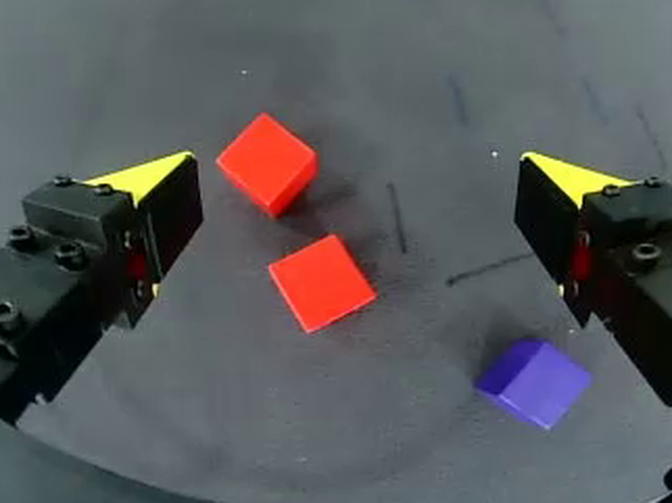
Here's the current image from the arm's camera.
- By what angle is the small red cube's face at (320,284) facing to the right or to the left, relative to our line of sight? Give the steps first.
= Normal (right, down, forward): x=0.03, y=-0.13, z=-0.99
Result: 0°
